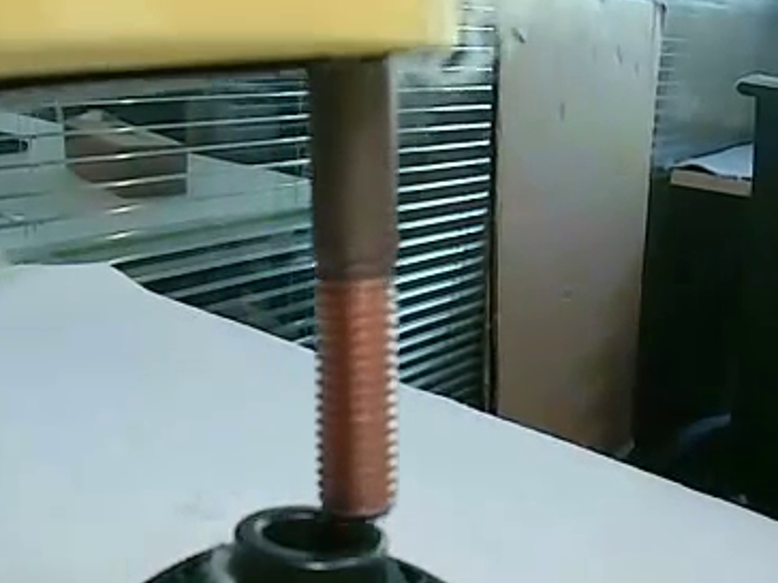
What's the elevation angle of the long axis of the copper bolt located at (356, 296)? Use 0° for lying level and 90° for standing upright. 79 degrees
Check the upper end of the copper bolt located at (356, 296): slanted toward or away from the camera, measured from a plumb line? away
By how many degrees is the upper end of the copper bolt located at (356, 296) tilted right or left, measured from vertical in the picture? 0 degrees
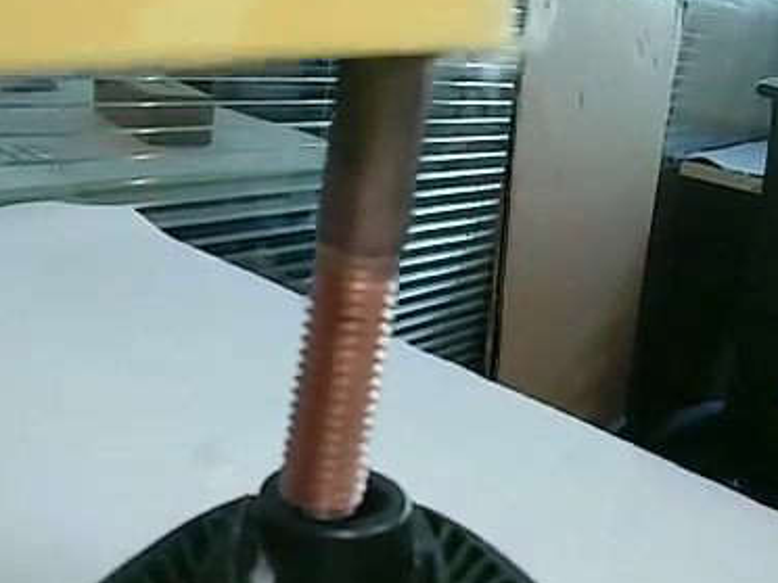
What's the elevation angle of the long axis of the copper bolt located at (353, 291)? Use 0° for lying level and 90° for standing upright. 79 degrees
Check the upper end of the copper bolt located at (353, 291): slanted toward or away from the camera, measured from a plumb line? away
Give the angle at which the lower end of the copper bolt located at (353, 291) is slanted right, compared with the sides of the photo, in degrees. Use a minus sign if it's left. -9
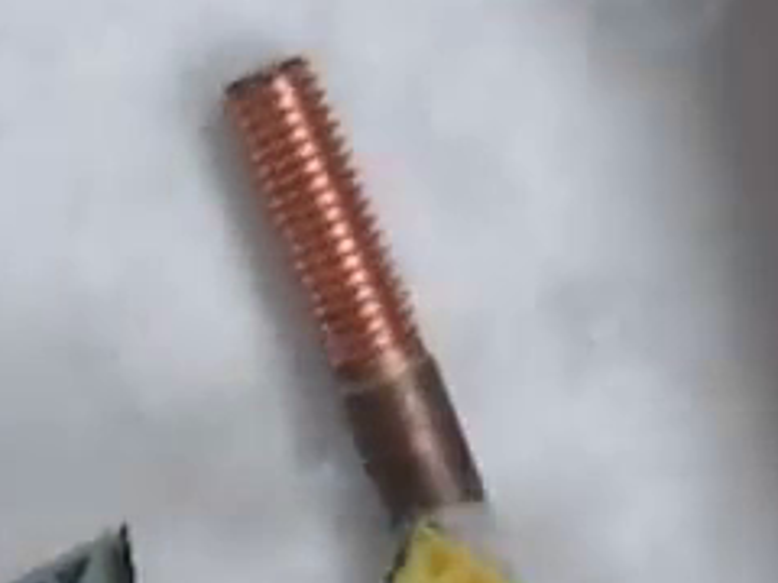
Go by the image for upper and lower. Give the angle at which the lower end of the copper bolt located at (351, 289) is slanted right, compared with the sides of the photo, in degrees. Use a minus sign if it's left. 21
